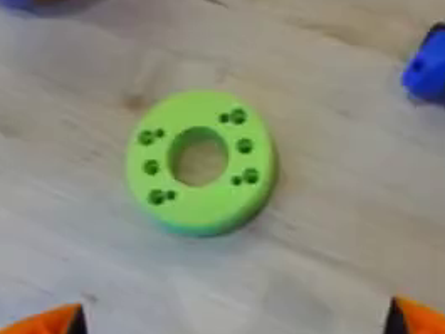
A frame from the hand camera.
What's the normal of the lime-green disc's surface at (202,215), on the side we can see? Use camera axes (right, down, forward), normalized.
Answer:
(-0.15, -0.34, -0.93)
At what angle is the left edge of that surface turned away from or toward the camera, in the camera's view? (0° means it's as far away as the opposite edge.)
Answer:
away by 11 deg
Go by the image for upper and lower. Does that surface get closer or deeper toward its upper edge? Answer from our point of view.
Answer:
deeper
